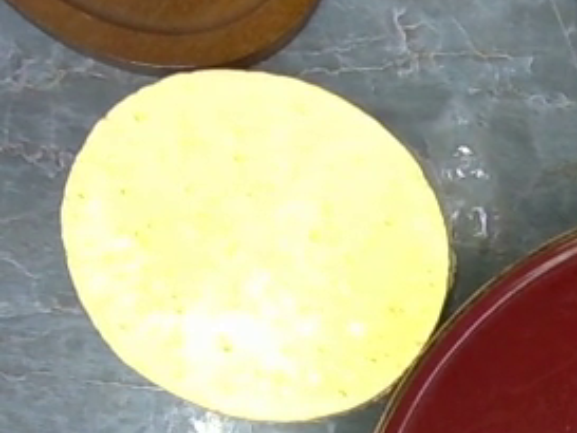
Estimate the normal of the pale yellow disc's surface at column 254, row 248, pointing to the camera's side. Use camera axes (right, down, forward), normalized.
[-0.03, -0.16, -0.99]
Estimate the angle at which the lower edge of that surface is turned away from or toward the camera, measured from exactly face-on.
7° toward
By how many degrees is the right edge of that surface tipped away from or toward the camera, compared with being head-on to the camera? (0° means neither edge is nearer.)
4° toward
